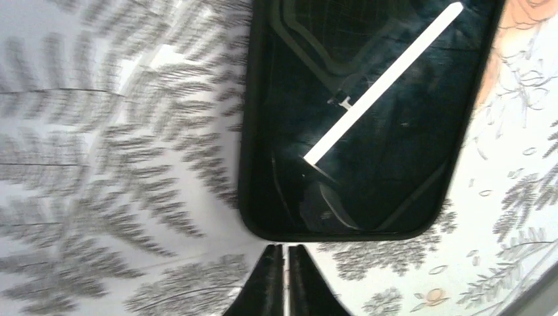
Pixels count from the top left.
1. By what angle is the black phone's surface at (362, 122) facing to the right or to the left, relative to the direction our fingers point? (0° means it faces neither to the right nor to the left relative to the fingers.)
10° to the right
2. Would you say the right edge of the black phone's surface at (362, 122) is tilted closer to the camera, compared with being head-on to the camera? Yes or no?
no
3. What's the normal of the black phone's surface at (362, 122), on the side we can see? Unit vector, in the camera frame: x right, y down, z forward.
(0.15, 0.24, -0.96)
